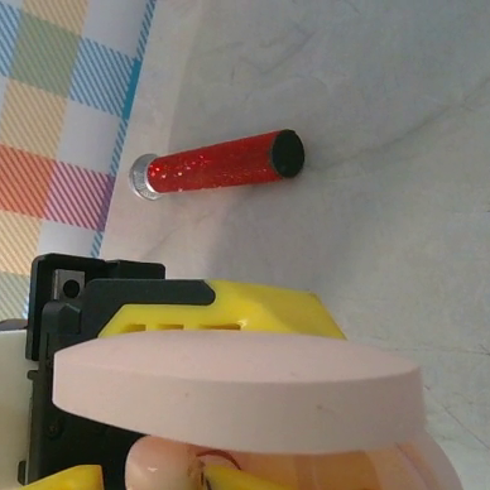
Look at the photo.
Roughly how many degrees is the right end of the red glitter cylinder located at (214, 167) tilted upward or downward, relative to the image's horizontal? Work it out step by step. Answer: Ends: right (304, 153); left (129, 180)
Result: 9 degrees upward
